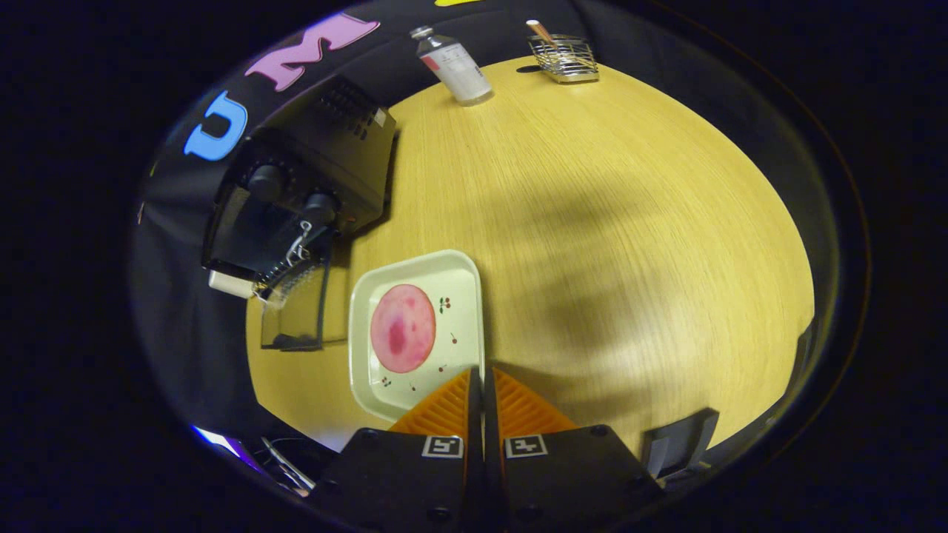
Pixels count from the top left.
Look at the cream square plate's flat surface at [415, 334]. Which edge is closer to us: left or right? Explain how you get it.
Normal (right, down, forward): [-0.43, -0.29, -0.86]
Result: the right edge

